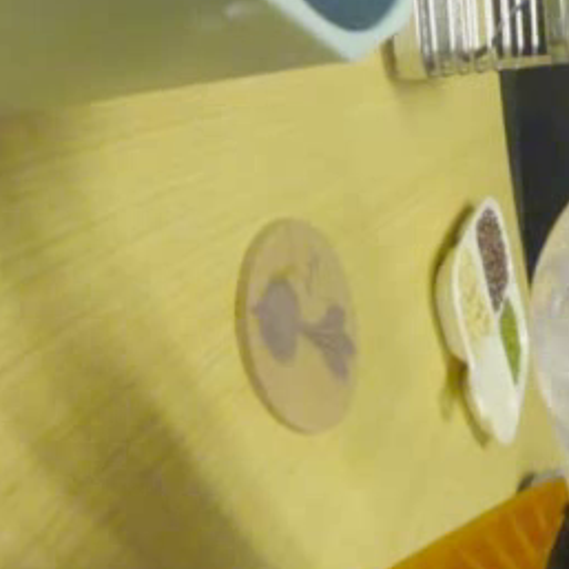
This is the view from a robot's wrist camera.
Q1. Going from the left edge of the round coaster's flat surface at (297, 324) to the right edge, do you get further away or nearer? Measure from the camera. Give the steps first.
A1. Normal (right, down, forward): x=0.86, y=-0.07, z=-0.51
Result: Further away.

